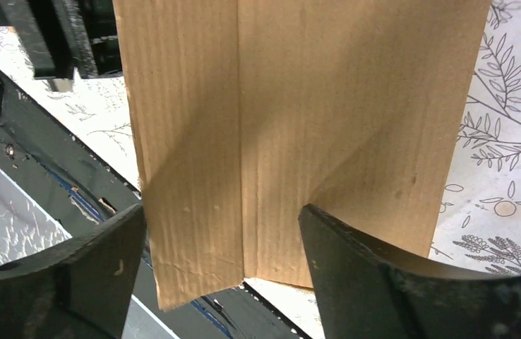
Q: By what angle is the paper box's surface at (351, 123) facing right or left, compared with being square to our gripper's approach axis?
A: 17° left
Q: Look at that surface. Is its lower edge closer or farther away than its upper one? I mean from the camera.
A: Farther away
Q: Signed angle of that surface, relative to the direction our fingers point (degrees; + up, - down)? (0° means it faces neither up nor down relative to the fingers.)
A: 29
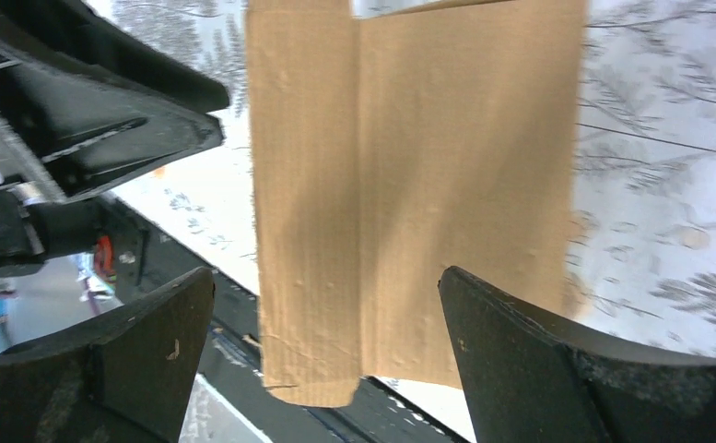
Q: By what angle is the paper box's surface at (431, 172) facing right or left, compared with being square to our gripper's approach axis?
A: 13° left
